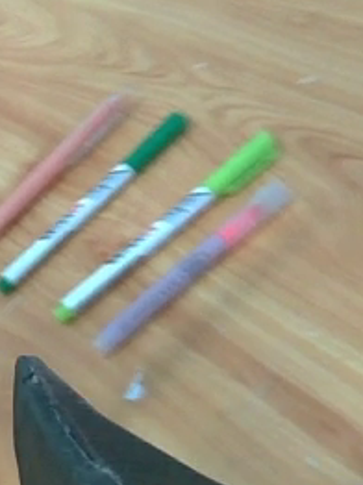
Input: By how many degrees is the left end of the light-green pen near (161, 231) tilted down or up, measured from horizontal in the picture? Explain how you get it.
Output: Ends: left (56, 315); right (276, 139)
Result: Down by 39 degrees
